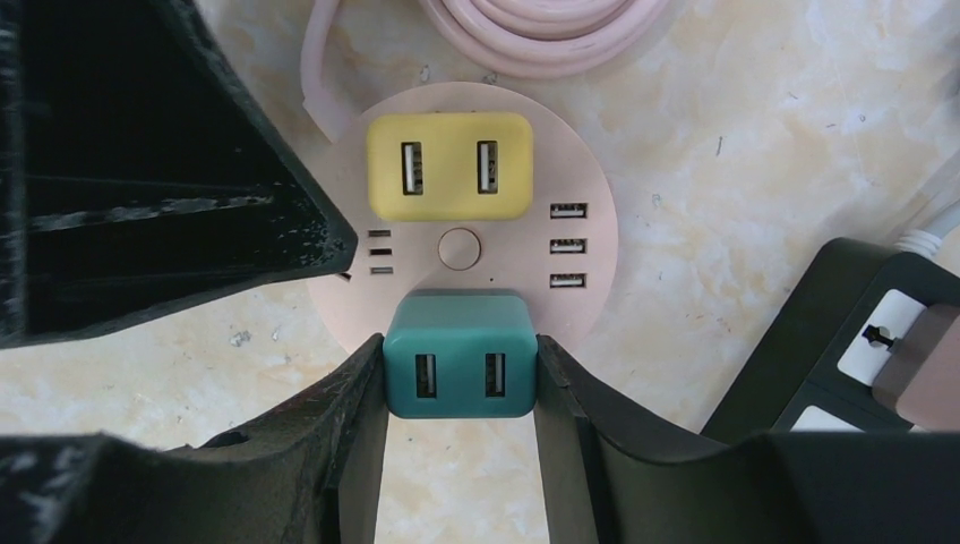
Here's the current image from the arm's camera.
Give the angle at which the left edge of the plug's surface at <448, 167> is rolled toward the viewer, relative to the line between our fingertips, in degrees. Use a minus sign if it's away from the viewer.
1
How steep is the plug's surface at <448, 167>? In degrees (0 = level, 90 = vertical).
1 degree
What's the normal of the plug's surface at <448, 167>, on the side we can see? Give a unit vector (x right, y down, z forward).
x=0.02, y=0.21, z=-0.98
